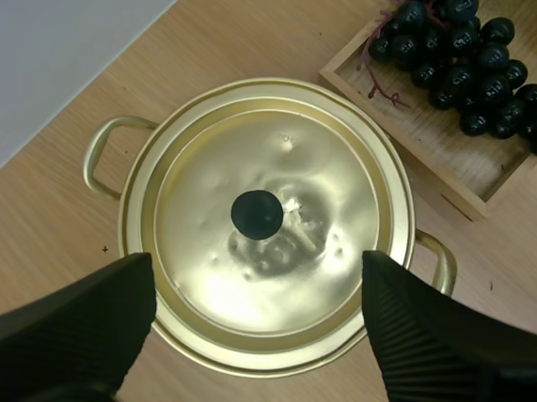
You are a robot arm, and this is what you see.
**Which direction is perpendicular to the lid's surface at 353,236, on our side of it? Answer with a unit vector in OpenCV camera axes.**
(-0.16, -0.11, -0.98)

